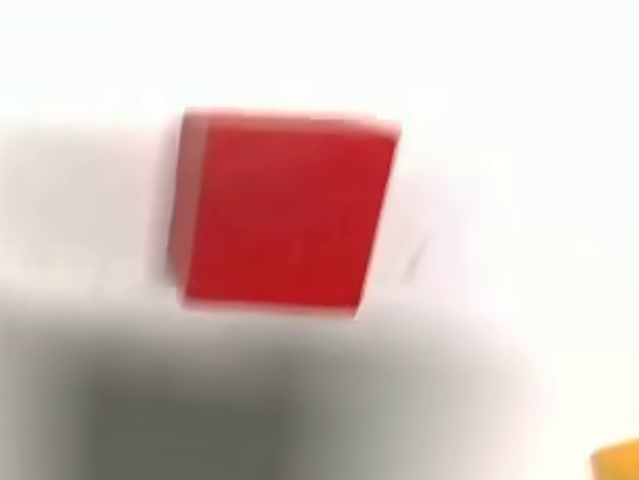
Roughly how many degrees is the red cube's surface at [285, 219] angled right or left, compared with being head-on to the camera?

Right by 13 degrees.

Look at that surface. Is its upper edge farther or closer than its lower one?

Closer.

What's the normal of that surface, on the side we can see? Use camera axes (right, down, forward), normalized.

x=0.26, y=0.20, z=-0.95

